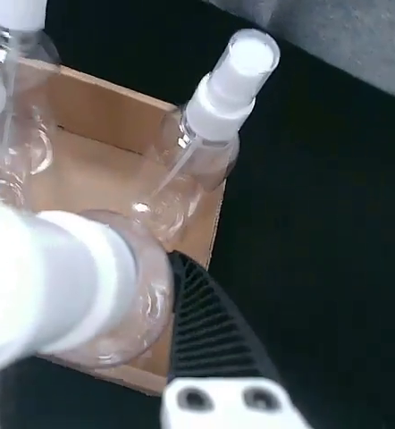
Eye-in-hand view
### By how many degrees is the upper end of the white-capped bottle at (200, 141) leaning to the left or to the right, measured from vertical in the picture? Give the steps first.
Ends: upper (265, 33); lower (143, 233)
Result: to the right by 31 deg

